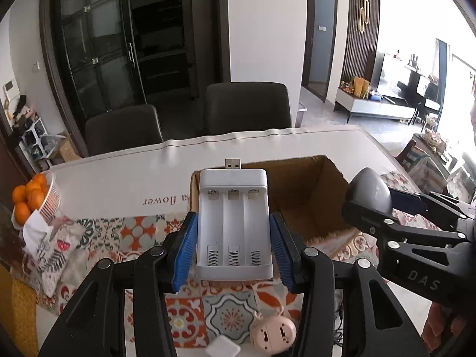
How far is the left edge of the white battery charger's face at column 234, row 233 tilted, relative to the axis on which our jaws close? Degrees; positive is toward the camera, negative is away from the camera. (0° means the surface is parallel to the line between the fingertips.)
-1
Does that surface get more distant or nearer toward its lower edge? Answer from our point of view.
Nearer
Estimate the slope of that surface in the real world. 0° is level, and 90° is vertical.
15°
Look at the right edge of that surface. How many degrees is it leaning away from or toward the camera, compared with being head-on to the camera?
0°
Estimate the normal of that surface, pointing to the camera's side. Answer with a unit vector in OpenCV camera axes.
(0.01, -0.48, -0.88)
